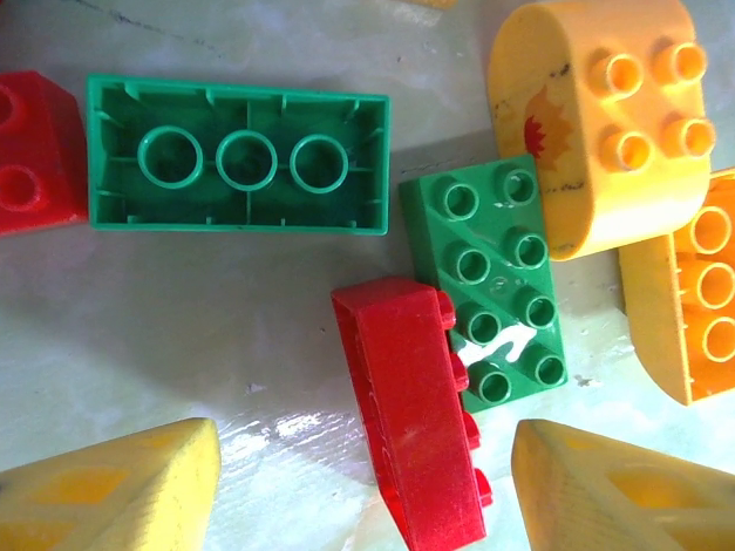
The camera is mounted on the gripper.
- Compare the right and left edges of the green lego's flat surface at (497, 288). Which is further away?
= Right.
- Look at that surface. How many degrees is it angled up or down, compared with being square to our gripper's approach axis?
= Up by 24 deg.
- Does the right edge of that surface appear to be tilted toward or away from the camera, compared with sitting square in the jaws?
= Away.
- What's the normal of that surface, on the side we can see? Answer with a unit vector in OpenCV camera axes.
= x=0.17, y=0.10, z=-0.98
